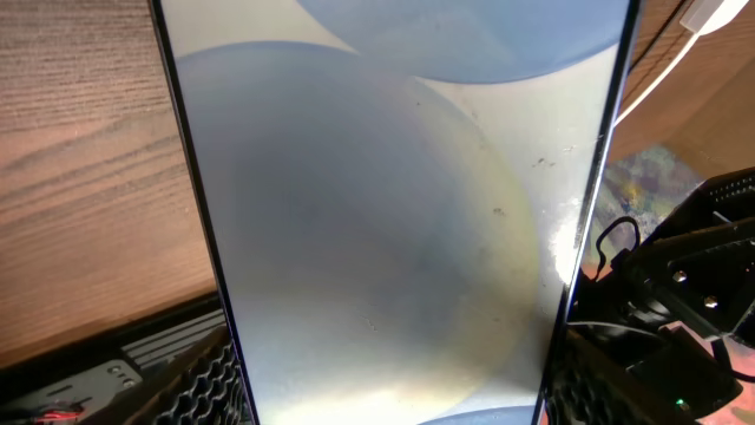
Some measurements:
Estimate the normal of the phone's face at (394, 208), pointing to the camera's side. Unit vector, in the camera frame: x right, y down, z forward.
[-0.04, 0.43, -0.90]
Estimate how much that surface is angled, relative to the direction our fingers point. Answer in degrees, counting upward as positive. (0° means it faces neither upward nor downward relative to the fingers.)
1
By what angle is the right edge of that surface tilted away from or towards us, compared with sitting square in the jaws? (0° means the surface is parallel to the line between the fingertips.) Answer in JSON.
{"direction": "towards", "degrees": 2}
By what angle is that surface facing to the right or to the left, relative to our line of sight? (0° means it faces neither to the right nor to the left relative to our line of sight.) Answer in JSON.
{"direction": "none", "degrees": 0}
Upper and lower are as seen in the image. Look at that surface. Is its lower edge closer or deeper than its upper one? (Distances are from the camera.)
deeper
